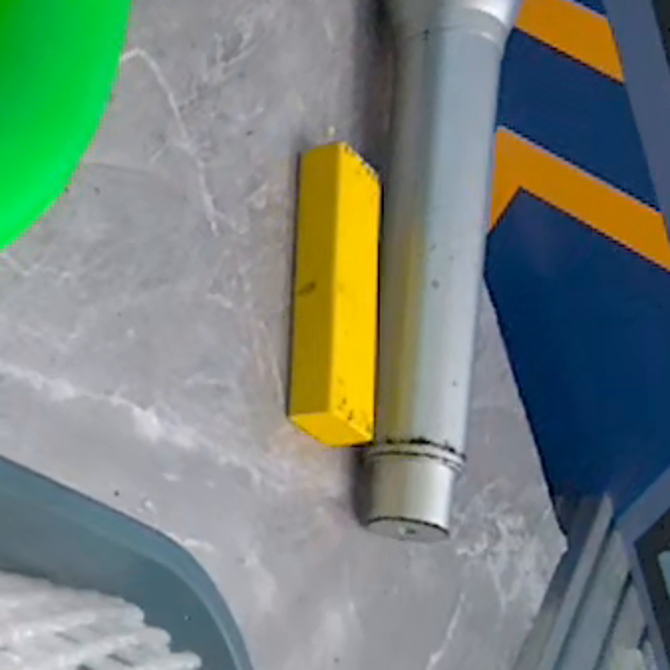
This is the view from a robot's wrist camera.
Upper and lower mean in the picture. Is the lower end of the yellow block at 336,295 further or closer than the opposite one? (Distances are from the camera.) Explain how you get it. Ends: lower 332,445; upper 341,143
Axis, upper to lower (right, down, forward): (-0.02, 0.93, -0.36)
Result: closer
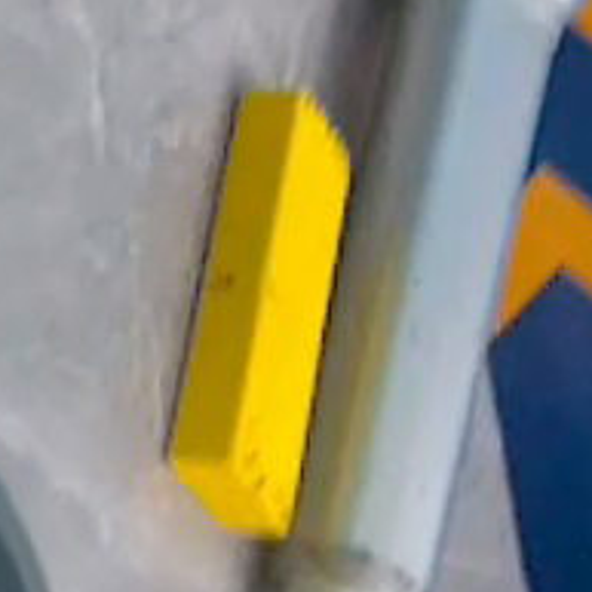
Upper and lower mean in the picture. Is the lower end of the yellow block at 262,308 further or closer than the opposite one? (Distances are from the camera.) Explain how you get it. Ends: lower 224,528; upper 298,92
Axis, upper to lower (right, down, forward): (-0.17, 0.89, -0.43)
Result: closer
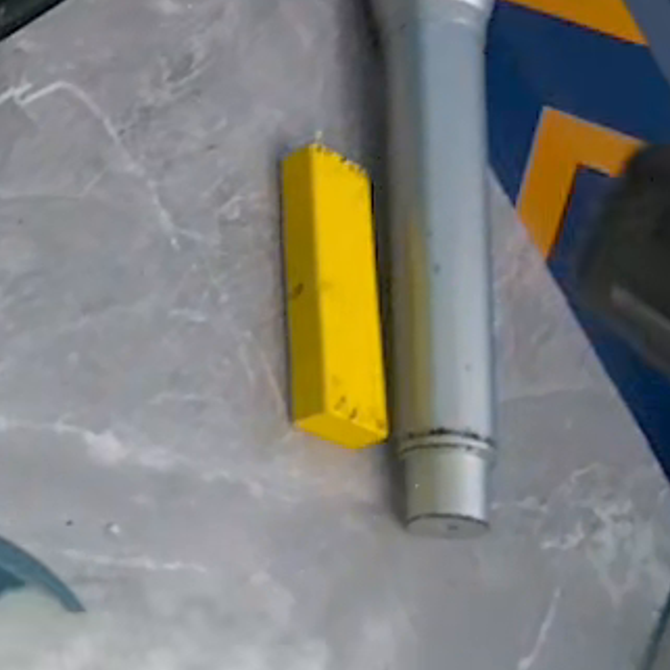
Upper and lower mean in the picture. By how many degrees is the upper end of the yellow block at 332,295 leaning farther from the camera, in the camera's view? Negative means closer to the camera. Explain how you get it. Ends: upper 321,144; lower 344,448
Axis, lower to upper (right, down, forward): (-0.07, -0.93, 0.36)
Result: 23
